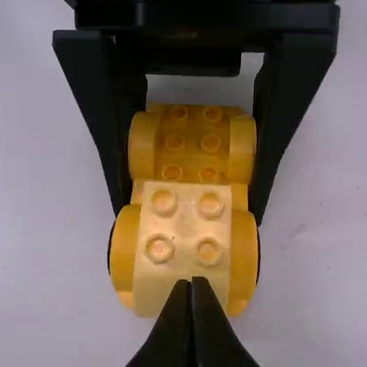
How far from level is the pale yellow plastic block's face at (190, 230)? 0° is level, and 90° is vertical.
13 degrees

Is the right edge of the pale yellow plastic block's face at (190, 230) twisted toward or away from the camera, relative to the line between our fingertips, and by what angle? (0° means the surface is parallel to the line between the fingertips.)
Away by 2 degrees

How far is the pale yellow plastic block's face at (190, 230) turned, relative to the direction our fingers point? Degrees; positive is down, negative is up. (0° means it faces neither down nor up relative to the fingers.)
-38

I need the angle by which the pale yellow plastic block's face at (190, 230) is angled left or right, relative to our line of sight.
Right by 1 degree

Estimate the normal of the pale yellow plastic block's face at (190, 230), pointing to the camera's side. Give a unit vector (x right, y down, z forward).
[0.00, -0.20, -0.98]

